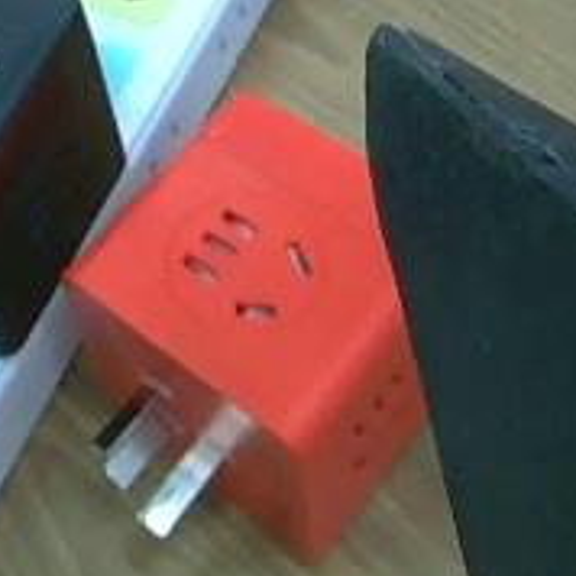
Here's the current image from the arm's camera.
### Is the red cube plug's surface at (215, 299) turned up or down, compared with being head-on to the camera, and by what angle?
30 degrees up

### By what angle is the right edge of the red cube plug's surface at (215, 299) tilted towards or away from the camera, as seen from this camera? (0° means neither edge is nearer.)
6 degrees towards

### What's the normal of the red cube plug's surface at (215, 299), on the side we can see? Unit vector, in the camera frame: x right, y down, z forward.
x=-0.06, y=-0.50, z=-0.87

